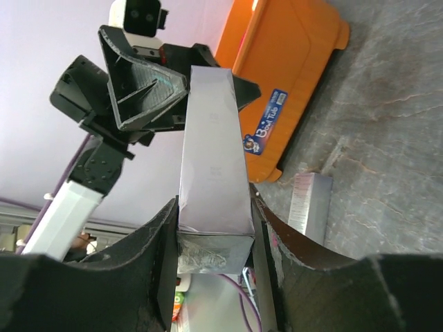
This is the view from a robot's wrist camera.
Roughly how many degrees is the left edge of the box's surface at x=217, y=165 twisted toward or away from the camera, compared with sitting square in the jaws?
toward by 4°
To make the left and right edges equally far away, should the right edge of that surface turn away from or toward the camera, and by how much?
turn it toward the camera by 5°
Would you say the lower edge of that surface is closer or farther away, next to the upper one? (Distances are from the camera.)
closer
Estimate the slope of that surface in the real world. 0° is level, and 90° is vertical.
71°
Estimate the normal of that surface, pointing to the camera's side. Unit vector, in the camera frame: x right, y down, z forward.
x=0.07, y=-0.72, z=-0.69
